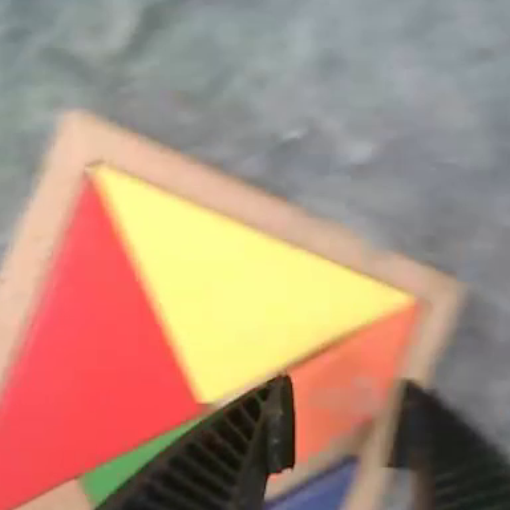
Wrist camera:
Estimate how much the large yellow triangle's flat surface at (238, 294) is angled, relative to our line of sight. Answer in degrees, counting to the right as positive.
10
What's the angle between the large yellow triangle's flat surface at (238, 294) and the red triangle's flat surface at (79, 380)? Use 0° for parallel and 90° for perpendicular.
2°.
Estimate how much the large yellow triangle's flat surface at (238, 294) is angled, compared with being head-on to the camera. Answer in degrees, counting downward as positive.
8
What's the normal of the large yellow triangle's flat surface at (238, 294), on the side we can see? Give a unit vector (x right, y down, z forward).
[0.19, 0.08, -0.98]
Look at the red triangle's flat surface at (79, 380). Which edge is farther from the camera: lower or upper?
Lower.
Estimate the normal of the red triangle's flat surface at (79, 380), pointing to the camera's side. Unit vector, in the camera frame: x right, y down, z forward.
[0.15, 0.08, -0.99]
